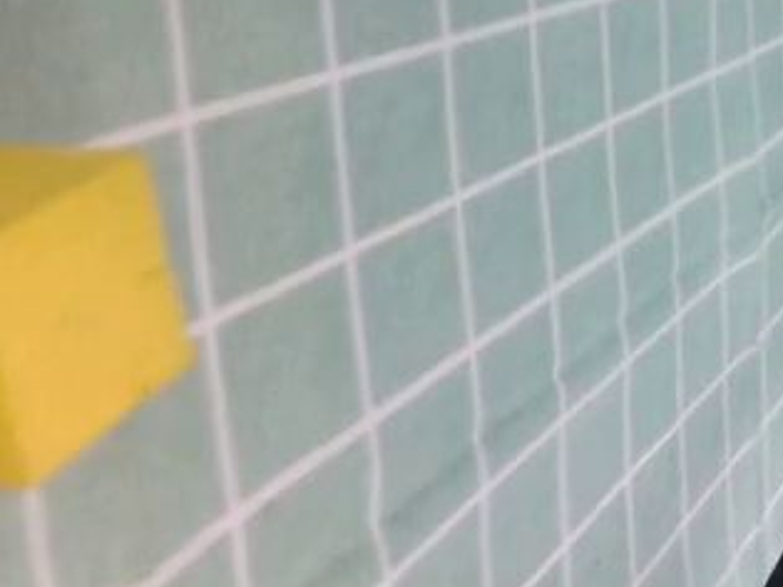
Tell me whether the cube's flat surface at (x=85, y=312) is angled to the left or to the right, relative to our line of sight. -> to the right
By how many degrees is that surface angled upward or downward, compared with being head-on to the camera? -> 6° downward
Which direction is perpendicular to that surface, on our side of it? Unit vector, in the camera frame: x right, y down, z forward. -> [0.84, 0.06, -0.54]
